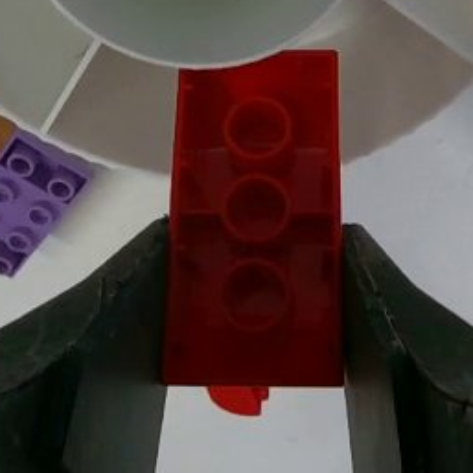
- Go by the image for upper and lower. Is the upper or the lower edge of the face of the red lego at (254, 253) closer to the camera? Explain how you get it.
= Normal (right, down, forward): x=-0.13, y=-0.21, z=-0.97
Result: Lower.
